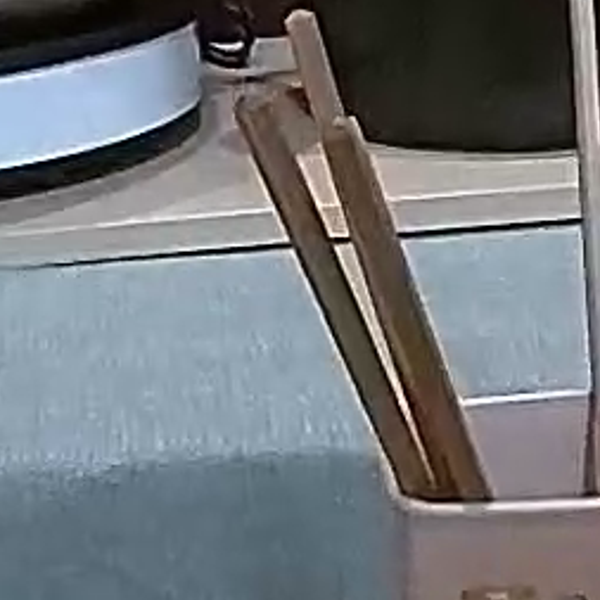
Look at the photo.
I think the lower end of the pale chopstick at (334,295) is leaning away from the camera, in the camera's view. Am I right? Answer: yes
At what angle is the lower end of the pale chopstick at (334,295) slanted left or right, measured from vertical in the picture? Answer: right by 23°
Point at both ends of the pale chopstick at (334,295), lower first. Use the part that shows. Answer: (425,500) and (246,89)
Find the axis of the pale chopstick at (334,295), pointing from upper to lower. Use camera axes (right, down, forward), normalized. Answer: x=0.35, y=0.78, z=0.52
